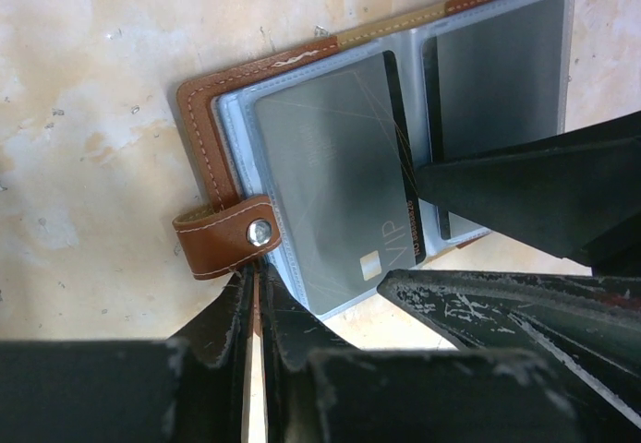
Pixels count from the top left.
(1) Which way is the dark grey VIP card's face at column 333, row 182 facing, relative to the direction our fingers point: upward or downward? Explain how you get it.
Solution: Normal (right, down, forward): x=0.45, y=0.26, z=-0.85
Fingers: x=-0.10, y=-0.76, z=0.64
Result: Up
